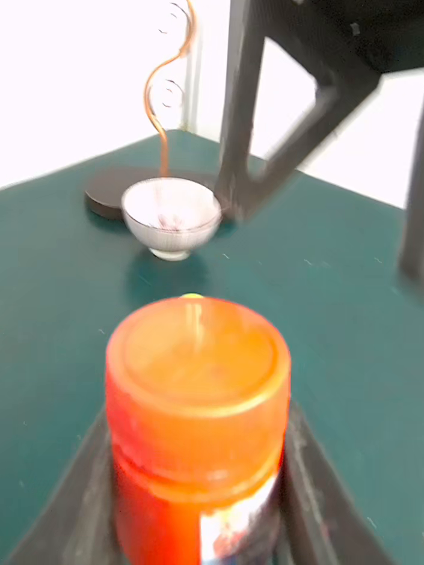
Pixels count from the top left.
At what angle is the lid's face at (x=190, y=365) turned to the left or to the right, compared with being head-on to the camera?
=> right by 2°
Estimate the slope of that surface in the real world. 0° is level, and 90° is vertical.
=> 6°
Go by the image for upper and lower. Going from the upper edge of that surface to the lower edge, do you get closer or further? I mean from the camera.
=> closer
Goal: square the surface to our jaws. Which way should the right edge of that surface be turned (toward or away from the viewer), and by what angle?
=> turn it toward the viewer by 3°
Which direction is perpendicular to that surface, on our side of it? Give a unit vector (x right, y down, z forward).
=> [0.05, -0.82, -0.57]
